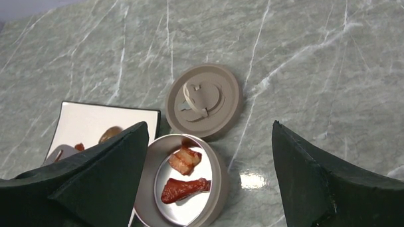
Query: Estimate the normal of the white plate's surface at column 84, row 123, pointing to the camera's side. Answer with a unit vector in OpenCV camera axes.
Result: [-0.35, -0.19, -0.92]
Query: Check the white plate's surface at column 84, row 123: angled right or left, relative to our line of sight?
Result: Left.
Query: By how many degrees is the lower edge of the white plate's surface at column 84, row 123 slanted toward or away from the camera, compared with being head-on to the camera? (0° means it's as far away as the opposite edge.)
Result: Toward the camera by 14 deg.
